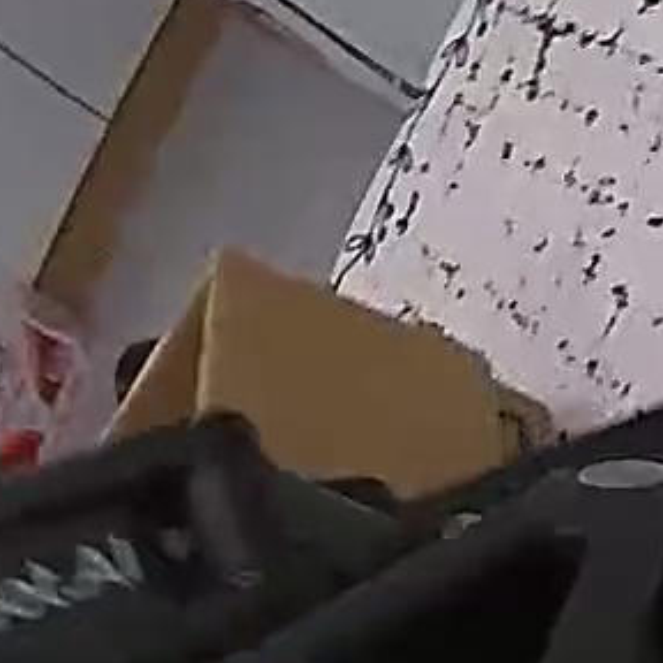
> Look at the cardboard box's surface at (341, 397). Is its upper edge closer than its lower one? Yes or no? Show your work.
Normal (right, down, forward): [0.40, -0.63, -0.66]
Result: No.
